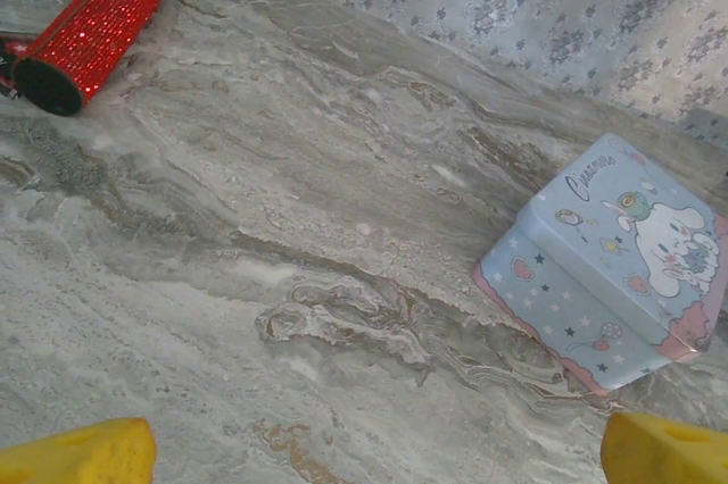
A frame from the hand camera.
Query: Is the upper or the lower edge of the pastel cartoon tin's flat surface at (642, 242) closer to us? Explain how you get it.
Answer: Normal (right, down, forward): x=0.32, y=-0.60, z=-0.73
Result: lower
